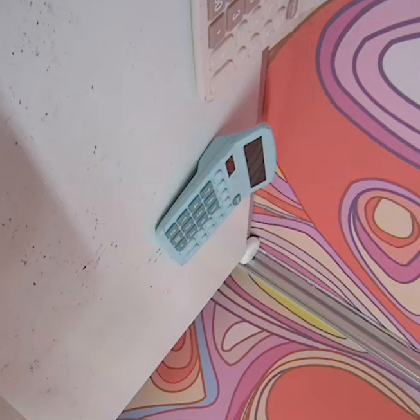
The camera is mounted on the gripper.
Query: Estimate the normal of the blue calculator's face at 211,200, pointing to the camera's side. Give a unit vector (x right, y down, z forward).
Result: [0.69, 0.60, -0.40]
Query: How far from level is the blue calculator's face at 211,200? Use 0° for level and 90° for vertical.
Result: 10°
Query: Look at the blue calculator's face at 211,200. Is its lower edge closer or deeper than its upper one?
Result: deeper
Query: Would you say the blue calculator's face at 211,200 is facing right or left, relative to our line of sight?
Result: right
